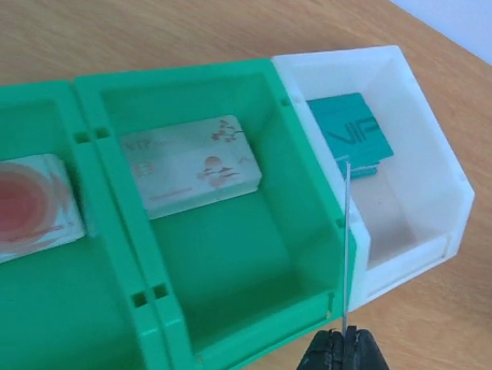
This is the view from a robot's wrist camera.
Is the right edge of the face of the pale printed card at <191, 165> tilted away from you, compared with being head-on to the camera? yes
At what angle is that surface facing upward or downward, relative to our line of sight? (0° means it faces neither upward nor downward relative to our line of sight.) 24 degrees upward
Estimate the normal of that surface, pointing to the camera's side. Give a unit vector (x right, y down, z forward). (0.26, -0.36, -0.90)
